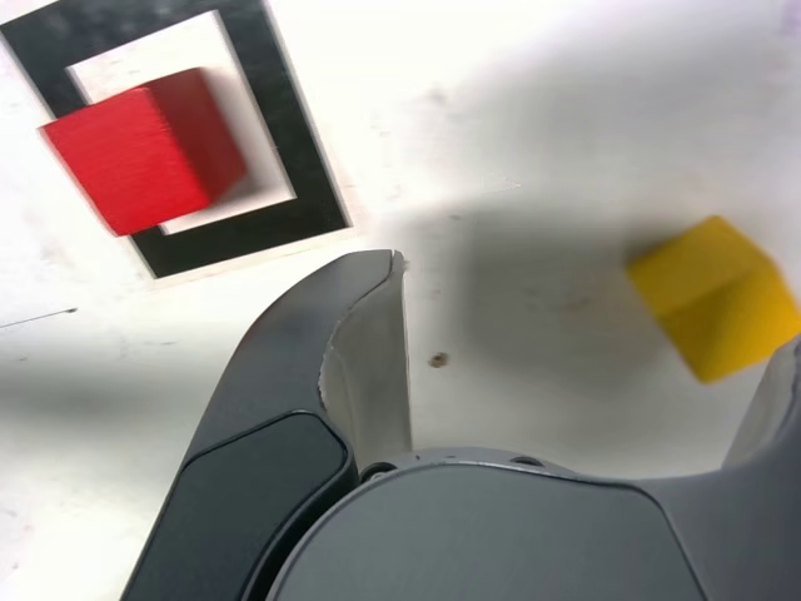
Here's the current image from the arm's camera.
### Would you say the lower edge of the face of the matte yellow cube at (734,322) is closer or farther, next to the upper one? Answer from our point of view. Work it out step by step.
Normal (right, down, forward): (-0.07, 0.50, -0.86)
Result: Farther.

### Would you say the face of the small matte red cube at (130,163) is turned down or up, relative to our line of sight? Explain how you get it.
Normal (right, down, forward): (-0.05, 0.53, -0.84)
Result: Down.

